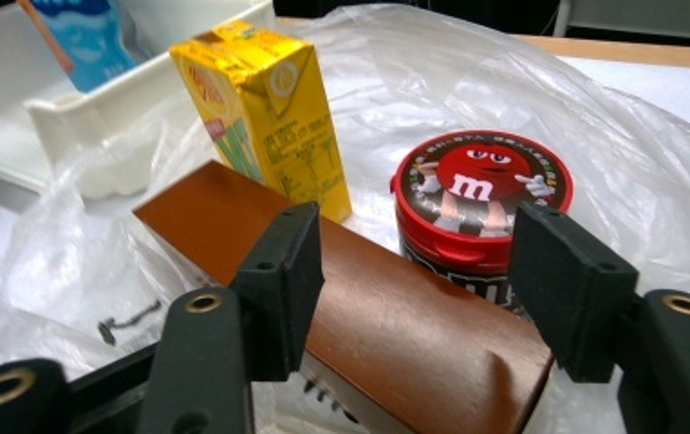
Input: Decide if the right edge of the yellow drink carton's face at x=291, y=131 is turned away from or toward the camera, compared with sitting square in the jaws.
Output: Away from the camera
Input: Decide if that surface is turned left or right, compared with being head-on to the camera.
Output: Right
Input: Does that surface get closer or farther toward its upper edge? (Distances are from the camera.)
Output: Closer
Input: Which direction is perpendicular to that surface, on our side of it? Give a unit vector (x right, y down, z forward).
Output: (0.64, 0.44, -0.63)
